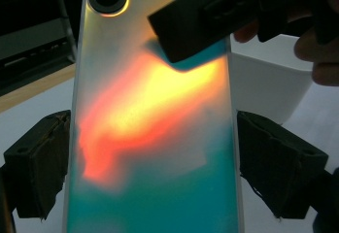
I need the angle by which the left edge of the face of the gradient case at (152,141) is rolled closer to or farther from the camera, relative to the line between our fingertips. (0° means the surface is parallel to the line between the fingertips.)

0°

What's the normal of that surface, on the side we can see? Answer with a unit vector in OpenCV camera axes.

[0.17, -0.17, -0.97]

